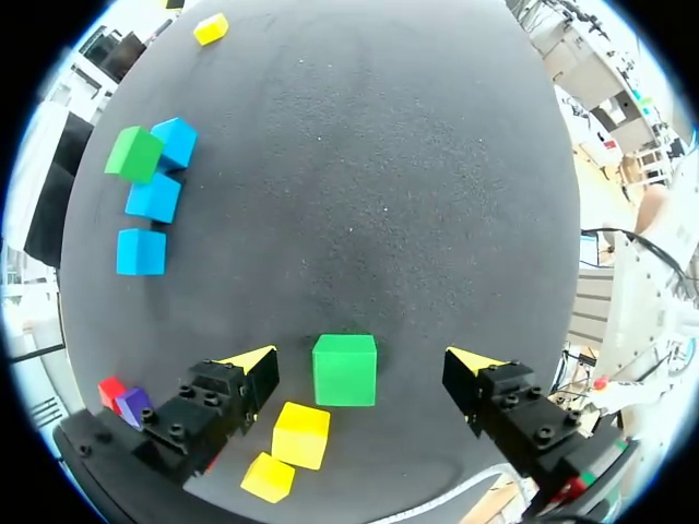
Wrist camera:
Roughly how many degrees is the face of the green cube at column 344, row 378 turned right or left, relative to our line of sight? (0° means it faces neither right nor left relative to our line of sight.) Left by 2 degrees
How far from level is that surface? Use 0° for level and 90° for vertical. 1 degree
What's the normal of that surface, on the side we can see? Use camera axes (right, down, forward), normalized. (-0.01, -0.05, -1.00)
